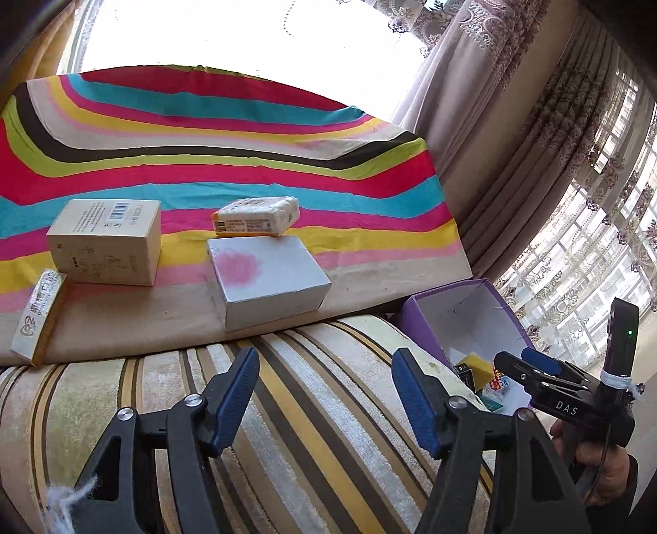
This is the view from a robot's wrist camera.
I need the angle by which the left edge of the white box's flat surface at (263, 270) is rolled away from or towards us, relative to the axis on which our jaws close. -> 21 deg towards
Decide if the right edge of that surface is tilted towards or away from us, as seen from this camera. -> away
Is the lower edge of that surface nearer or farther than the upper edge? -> nearer
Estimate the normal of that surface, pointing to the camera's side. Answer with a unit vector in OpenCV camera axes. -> (0.39, -0.70, -0.60)
